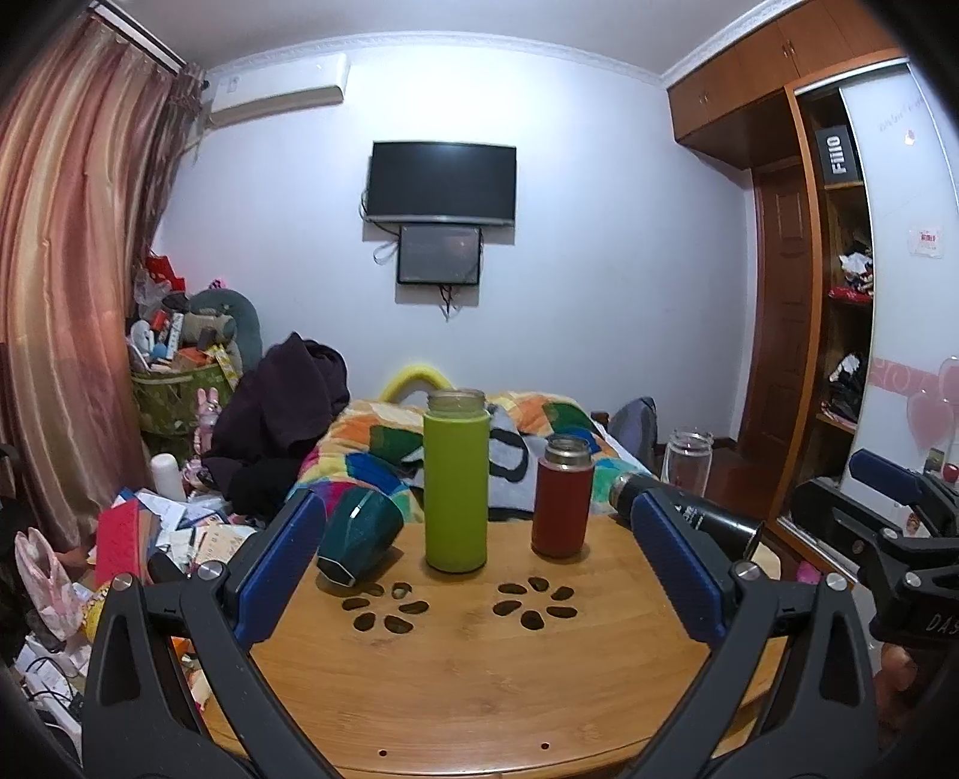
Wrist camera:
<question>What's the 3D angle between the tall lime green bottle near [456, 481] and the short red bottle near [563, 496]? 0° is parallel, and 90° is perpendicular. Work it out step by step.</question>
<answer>Ends: lower [455, 573]; upper [457, 389]
Axis, upper to lower (right, down, forward): [-0.03, 0.99, 0.14]
Other ends: upper [571, 434]; lower [553, 557]
Other axis, lower to upper: [0.06, -0.99, -0.11]
Result: 3°</answer>
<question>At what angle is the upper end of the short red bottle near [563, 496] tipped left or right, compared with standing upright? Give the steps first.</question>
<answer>Ends: upper [571, 434]; lower [553, 557]
Axis, lower to upper (right, down, forward): [0.06, -0.99, -0.11]
Up: [0.02, -0.99, -0.16]
Result: right by 1°</answer>
